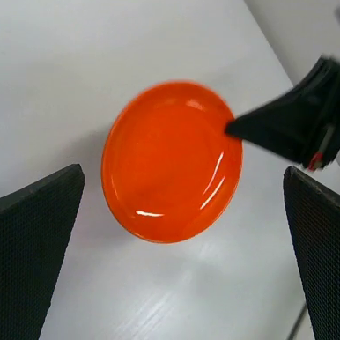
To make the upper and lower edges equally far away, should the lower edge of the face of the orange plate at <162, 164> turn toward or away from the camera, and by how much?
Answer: Turn it toward the camera by 7 deg.
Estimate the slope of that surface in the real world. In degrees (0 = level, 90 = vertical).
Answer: 23 deg.
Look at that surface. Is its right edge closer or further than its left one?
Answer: Further.
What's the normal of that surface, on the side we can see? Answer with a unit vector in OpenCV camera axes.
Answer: x=0.50, y=0.12, z=-0.86
